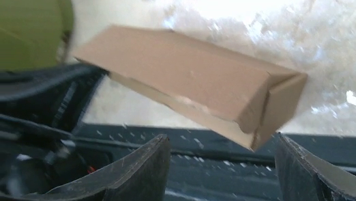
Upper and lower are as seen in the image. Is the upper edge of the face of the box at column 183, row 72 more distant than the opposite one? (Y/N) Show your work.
Normal (right, down, forward): [-0.24, -0.70, -0.67]
Result: Y

